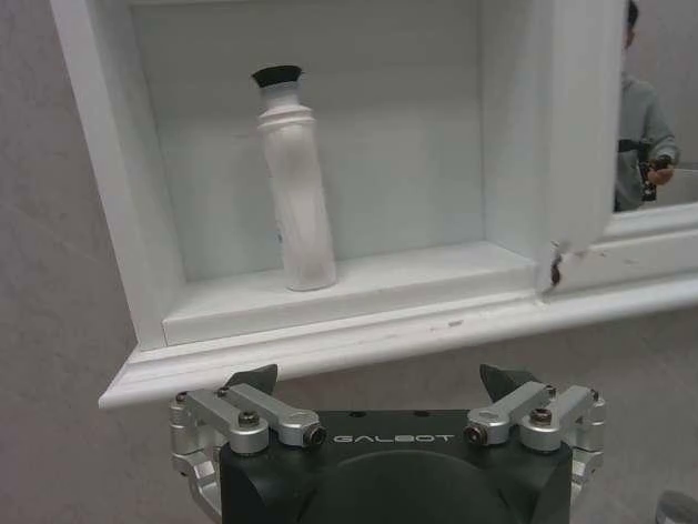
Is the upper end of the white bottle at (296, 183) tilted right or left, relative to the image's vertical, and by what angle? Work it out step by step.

Ends: upper (277, 66); lower (314, 289)
Result: 9° left

